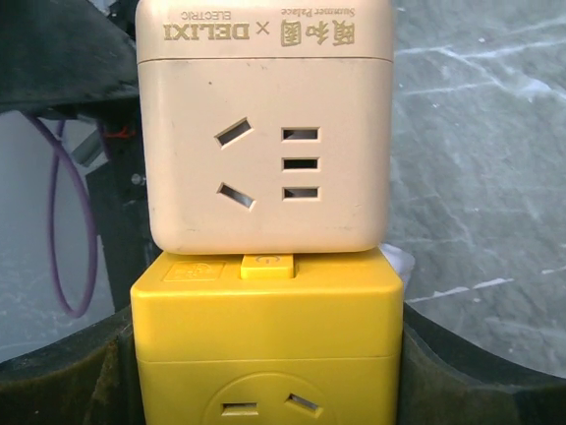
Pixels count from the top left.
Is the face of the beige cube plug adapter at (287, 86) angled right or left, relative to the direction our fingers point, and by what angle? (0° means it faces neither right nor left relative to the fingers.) 2 deg right.
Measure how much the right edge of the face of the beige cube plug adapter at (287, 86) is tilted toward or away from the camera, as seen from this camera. 0 deg.
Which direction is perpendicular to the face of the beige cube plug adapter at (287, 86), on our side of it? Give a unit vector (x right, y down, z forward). (0.00, 0.16, -0.99)
